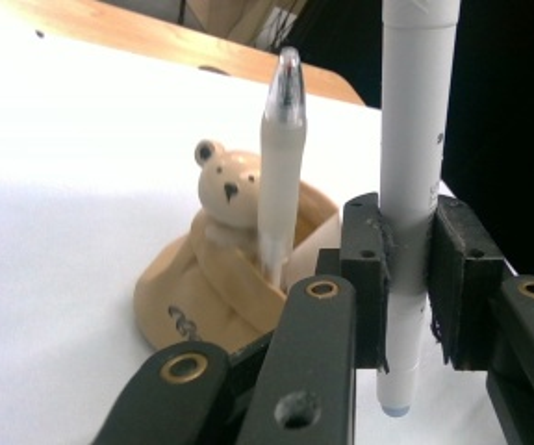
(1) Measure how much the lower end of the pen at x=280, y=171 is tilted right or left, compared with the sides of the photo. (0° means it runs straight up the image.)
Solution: 3° left
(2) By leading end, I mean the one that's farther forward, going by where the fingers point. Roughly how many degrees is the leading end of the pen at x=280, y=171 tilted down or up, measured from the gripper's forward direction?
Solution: 62° down
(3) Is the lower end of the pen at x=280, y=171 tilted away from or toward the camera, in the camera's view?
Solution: away
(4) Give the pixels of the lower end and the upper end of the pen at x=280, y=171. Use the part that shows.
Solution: x=274, y=288 and x=287, y=46
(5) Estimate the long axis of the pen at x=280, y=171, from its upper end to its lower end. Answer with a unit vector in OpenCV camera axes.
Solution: x=-0.02, y=0.69, z=0.72
